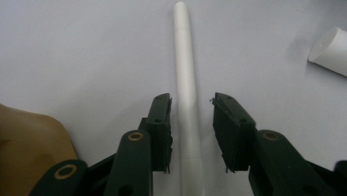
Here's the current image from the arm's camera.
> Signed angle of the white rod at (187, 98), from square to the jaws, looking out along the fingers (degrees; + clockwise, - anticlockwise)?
-4
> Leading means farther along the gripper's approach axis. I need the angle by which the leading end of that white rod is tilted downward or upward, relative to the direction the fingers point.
52 degrees upward
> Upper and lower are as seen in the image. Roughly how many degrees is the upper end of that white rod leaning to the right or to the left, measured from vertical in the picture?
5 degrees to the left
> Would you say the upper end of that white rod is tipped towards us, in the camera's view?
no
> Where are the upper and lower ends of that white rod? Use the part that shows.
(178, 2) and (194, 195)
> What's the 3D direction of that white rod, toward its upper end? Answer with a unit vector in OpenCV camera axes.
[-0.05, -0.94, 0.35]
